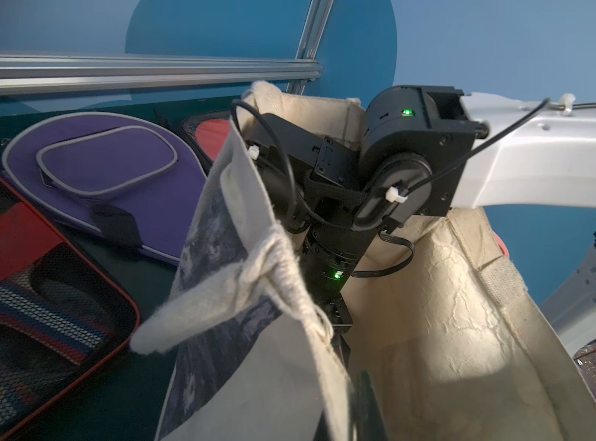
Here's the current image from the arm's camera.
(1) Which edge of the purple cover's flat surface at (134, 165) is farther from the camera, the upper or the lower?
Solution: upper
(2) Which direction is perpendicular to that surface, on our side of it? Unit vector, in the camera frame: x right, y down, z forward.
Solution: (0.39, -0.52, -0.76)
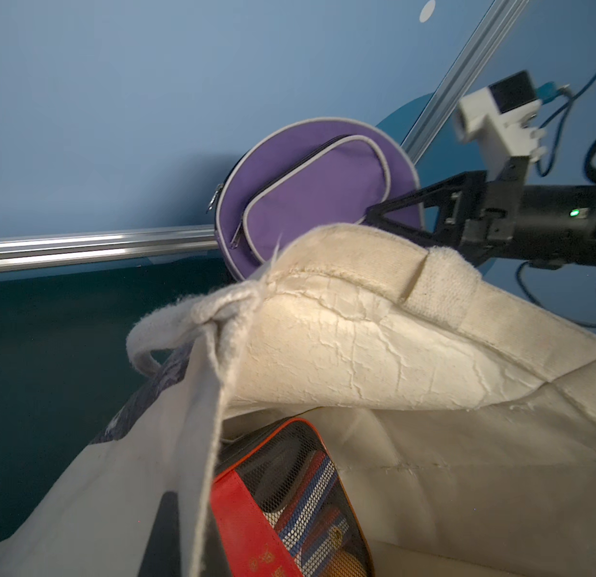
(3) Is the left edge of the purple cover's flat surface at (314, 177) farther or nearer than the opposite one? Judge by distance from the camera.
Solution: nearer
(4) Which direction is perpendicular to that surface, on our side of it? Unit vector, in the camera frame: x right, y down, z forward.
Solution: (0.38, 0.25, -0.89)
